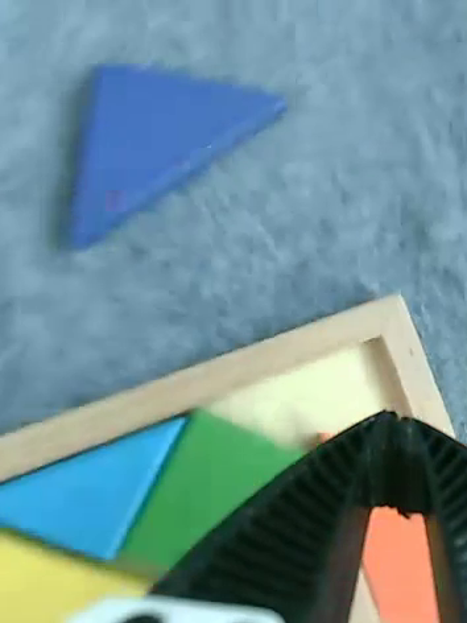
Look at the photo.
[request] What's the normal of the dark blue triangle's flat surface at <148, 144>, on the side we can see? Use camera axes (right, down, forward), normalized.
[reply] x=-0.04, y=-0.14, z=-0.99
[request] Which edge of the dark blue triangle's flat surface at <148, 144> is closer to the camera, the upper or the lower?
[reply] the lower edge
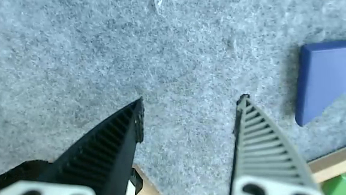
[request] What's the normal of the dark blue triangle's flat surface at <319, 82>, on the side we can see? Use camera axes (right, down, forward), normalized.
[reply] x=0.03, y=0.51, z=-0.86
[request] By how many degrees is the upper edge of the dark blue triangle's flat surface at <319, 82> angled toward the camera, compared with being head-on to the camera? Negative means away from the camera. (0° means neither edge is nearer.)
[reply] 31
